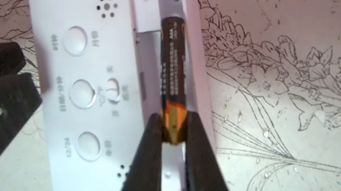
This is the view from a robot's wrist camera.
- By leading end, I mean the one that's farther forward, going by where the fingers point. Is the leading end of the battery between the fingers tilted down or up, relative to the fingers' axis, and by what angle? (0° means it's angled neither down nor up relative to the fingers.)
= 41 deg up
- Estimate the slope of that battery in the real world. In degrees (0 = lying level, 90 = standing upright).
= 24 deg
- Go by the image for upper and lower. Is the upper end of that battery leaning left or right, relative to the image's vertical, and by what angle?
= 1 deg left
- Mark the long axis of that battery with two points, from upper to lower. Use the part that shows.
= (172, 16) and (174, 144)
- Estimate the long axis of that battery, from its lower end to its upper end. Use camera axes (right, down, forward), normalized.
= [-0.01, -1.00, 0.01]
